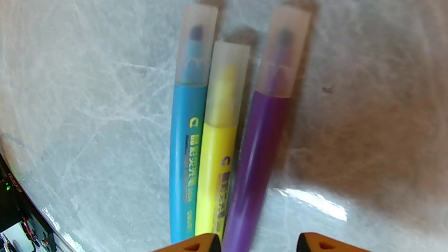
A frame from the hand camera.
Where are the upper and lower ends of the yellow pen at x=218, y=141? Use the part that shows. x=232, y=43 and x=207, y=238
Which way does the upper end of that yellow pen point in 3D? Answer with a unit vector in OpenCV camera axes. [0.13, -0.96, -0.25]
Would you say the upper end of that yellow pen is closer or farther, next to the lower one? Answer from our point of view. Closer
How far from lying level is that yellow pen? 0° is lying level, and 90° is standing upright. 3 deg
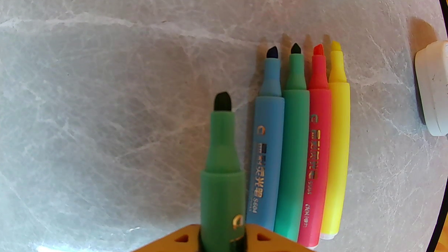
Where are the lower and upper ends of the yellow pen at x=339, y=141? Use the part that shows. x=328, y=239 and x=336, y=41
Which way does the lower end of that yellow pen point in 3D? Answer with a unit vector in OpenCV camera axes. [-0.03, 1.00, 0.00]
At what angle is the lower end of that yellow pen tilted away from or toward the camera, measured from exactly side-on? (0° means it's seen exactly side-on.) 4 deg away from the camera
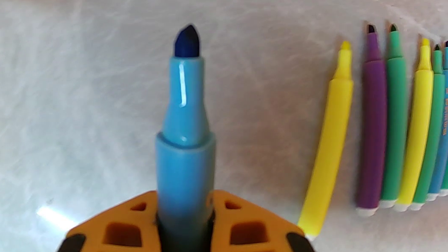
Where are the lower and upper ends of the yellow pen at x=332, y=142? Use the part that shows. x=304, y=238 and x=345, y=41
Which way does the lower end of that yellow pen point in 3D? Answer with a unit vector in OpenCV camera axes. [-0.23, 0.97, -0.03]
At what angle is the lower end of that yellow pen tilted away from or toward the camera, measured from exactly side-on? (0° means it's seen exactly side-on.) 3 deg toward the camera
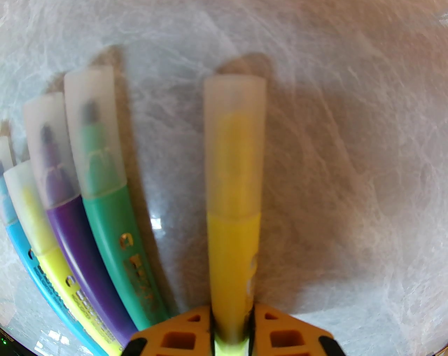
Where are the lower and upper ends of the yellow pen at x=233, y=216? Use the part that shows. x=230, y=354 and x=234, y=74
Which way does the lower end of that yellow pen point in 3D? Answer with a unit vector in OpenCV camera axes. [0.00, 0.95, 0.30]
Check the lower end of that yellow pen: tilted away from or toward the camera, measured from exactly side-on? Away from the camera
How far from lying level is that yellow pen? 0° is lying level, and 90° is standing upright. 1 deg
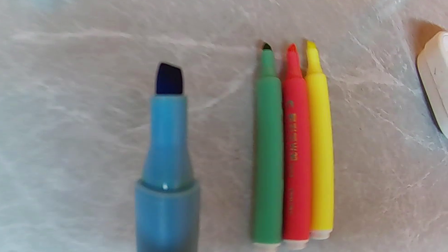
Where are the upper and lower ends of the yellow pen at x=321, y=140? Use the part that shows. x=310, y=41 and x=321, y=239
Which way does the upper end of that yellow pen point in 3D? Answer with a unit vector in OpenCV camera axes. [0.00, -0.97, 0.26]
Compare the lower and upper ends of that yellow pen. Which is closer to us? The lower end
